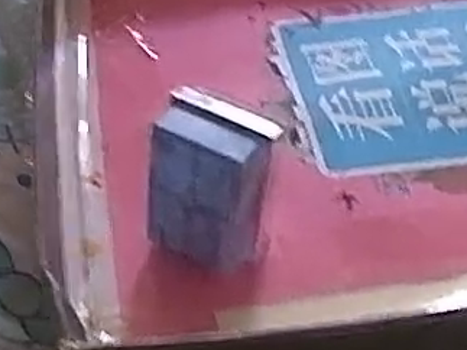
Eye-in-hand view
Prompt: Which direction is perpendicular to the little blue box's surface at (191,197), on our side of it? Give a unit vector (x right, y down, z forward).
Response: (-0.46, 0.50, -0.73)

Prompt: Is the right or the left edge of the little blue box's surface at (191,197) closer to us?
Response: the right edge

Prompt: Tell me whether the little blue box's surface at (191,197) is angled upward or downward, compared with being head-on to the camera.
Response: down

